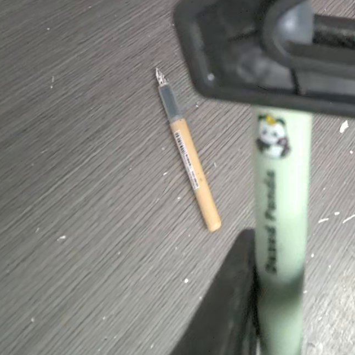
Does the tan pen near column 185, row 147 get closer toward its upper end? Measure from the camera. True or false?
False

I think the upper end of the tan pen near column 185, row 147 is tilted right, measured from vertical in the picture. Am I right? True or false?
False

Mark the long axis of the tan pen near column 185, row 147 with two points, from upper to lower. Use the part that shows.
column 157, row 67 and column 216, row 230

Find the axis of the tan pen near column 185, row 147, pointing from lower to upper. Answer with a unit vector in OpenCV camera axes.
x=-0.38, y=-0.91, z=0.16

